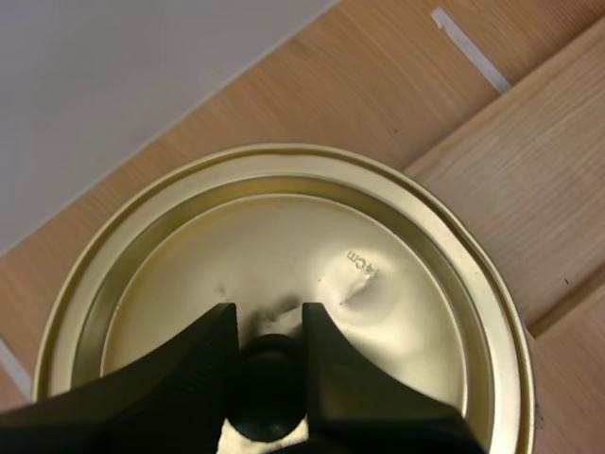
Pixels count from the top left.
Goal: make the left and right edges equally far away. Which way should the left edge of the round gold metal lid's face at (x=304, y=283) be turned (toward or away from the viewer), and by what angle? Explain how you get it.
Normal (right, down, forward): [-0.09, -0.08, -0.99]
Result: Turn it toward the viewer by 5°.
